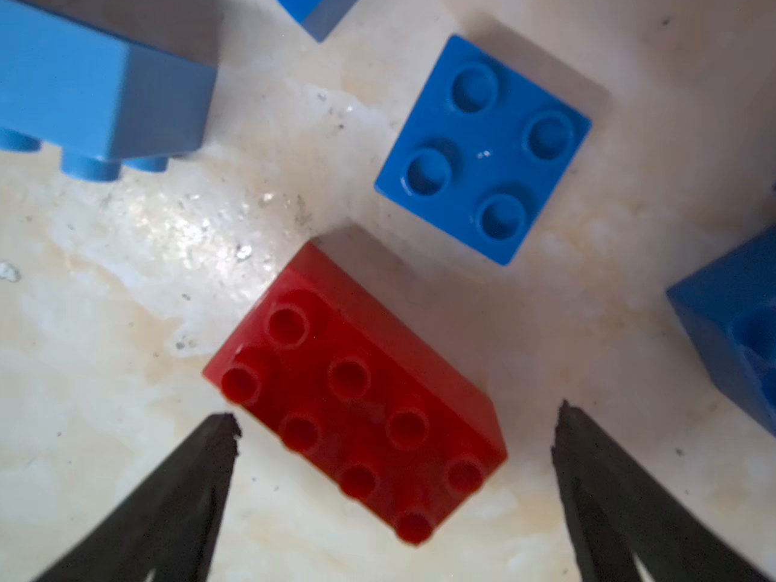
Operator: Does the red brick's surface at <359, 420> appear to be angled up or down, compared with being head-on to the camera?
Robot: down
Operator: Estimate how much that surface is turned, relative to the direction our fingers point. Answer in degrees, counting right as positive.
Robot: 1
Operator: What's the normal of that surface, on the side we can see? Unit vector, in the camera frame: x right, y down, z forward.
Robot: (0.01, 0.31, -0.95)
